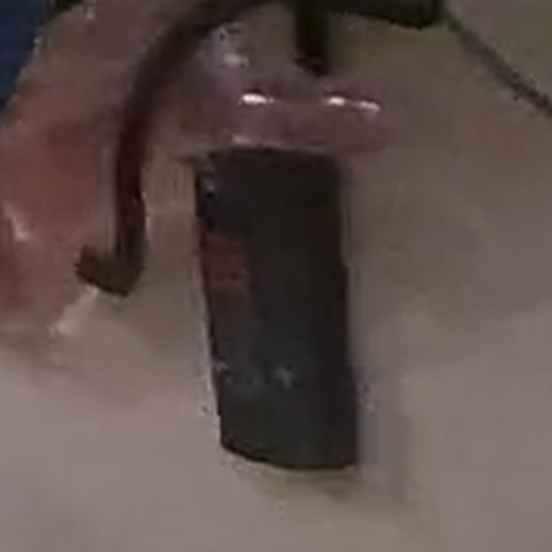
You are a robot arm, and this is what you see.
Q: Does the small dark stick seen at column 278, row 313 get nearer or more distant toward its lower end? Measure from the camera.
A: more distant
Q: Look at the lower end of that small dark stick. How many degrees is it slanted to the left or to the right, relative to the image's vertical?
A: 6° to the right
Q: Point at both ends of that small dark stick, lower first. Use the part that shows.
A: column 297, row 477 and column 262, row 146
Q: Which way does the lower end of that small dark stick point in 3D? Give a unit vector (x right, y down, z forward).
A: x=0.05, y=0.96, z=0.29
